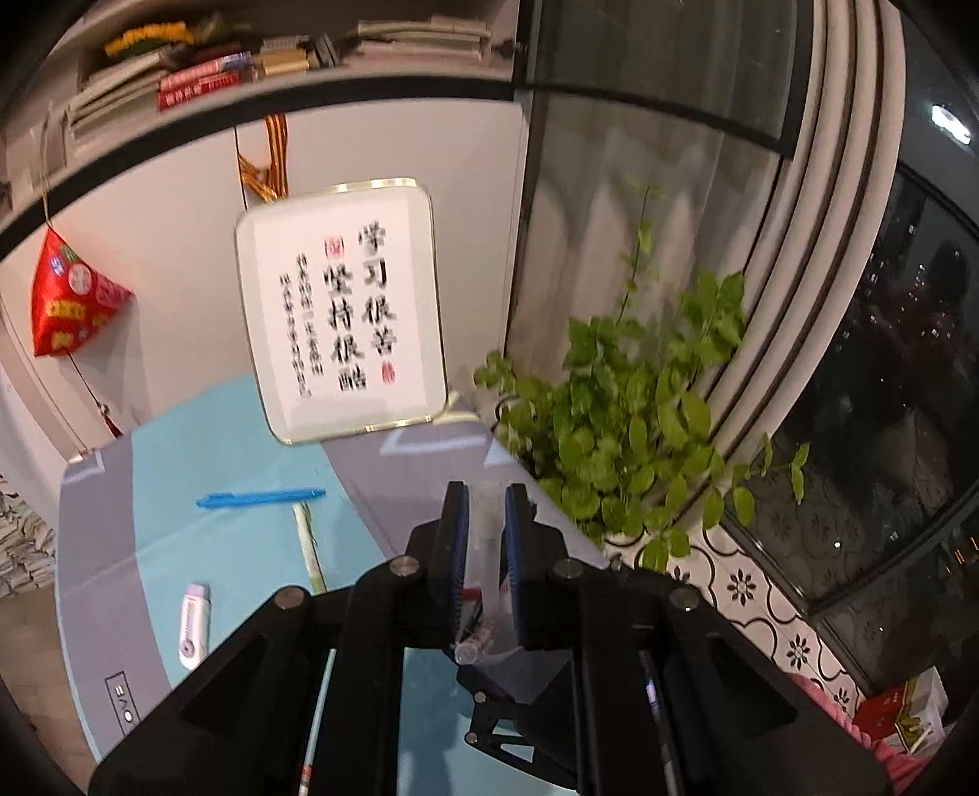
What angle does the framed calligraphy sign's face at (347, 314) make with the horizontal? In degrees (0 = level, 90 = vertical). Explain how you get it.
Normal (right, down, forward): [0.30, 0.32, -0.90]
Up: [0.08, -0.71, -0.70]
Result: 65°.

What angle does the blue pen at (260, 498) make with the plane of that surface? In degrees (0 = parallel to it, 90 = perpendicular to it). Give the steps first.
Ends: right (325, 492); left (196, 502)
Axis, left to right (right, down, forward): [0.96, -0.11, 0.26]
Other normal: [0.30, 0.32, -0.90]
Result: 1°.

